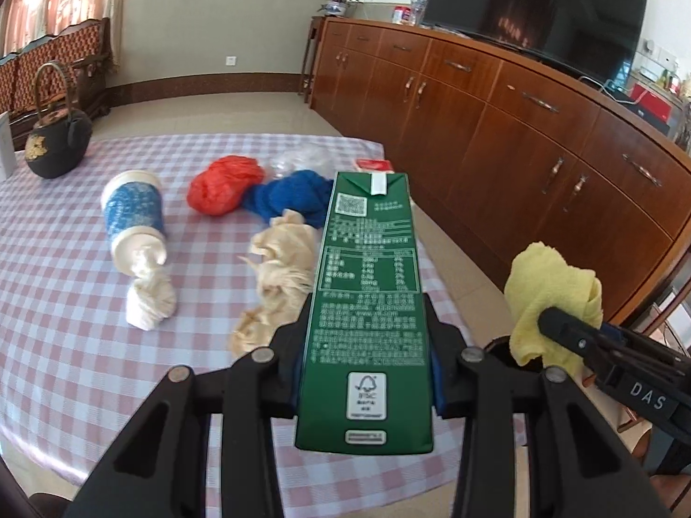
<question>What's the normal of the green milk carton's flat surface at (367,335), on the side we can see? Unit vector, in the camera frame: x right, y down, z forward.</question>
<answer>[0.01, -0.62, -0.78]</answer>
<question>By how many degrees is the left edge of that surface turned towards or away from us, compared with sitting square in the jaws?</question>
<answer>towards us by 3 degrees</answer>
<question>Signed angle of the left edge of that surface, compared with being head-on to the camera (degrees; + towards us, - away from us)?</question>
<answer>4</answer>
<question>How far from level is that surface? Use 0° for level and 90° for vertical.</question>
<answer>10 degrees</answer>
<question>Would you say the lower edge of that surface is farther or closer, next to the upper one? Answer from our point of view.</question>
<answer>closer</answer>
